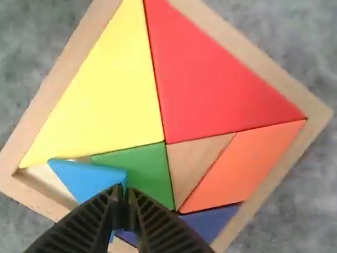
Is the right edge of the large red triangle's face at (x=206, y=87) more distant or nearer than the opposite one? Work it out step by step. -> Normal (right, down, forward): (0.20, 0.12, -0.97)
Result: more distant
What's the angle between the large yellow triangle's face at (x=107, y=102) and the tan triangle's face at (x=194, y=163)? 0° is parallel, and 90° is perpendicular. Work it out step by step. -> Normal (right, down, forward): (0.16, 0.12, -0.98)
Other normal: (0.20, 0.14, -0.97)
Result: 3 deg
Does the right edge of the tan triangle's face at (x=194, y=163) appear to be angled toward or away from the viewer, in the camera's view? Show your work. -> Normal (right, down, forward): (0.20, 0.14, -0.97)
Result: away from the viewer
